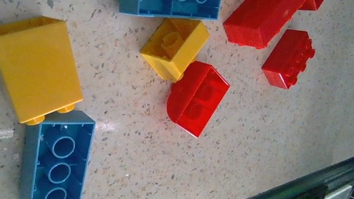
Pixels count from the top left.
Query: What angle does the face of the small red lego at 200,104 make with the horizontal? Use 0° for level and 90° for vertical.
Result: 10 deg
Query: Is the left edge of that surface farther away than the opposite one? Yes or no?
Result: No
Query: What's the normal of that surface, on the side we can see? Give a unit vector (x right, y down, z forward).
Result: x=0.57, y=0.22, z=-0.79
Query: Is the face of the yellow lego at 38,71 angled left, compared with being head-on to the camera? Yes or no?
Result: No
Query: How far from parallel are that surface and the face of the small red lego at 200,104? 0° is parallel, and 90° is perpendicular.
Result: 10 deg
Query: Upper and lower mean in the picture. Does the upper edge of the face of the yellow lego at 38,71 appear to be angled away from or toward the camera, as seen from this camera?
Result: Toward the camera
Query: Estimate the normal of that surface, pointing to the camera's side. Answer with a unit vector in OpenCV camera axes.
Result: x=0.67, y=0.30, z=-0.68
